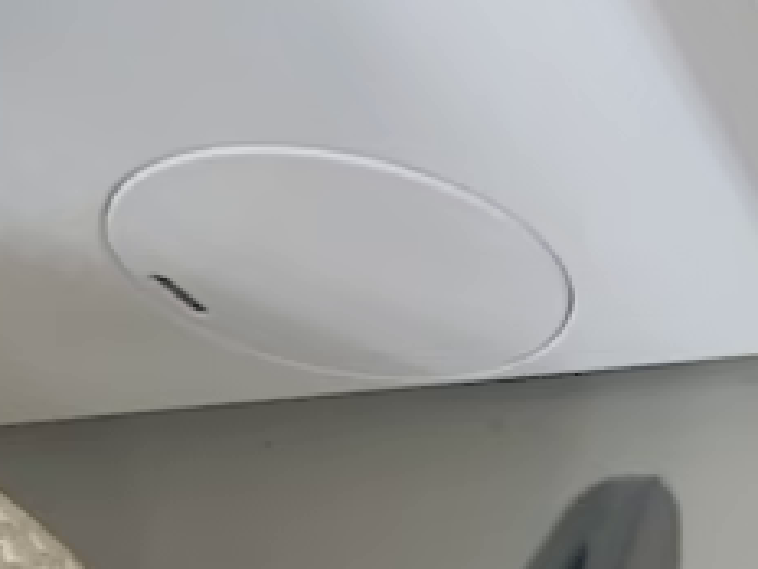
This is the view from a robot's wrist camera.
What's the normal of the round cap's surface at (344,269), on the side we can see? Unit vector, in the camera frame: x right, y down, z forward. [-0.18, 0.87, -0.46]
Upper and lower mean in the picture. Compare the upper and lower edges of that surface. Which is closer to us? upper
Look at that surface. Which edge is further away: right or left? left
